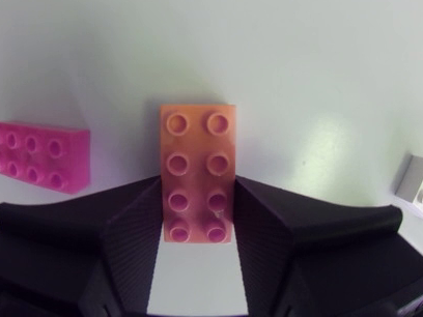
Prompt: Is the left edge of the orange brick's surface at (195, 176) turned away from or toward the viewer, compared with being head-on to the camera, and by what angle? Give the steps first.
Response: Normal (right, down, forward): (0.00, 0.18, -0.98)
Result: away by 4 deg

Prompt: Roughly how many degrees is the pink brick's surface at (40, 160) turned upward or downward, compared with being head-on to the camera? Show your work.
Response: Normal (right, down, forward): (0.05, 0.21, -0.98)
Result: down by 15 deg

